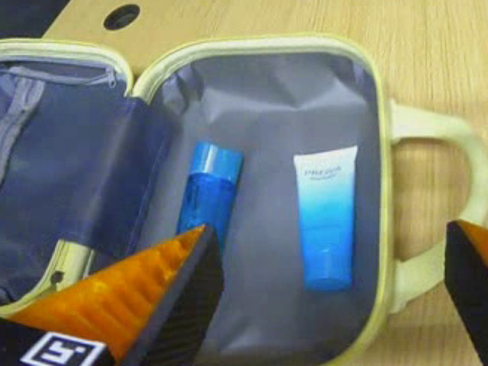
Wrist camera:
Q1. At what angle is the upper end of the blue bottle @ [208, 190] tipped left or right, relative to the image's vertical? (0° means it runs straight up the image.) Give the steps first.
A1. Ends: upper [221, 143]; lower [197, 236]
Result: Right by 15 degrees.

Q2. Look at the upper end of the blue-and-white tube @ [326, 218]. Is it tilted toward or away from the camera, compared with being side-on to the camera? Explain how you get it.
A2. Ends: upper [327, 145]; lower [326, 290]
Axis, lower to upper (right, down, forward): [0.11, -0.85, 0.51]
Result: Away from the camera.

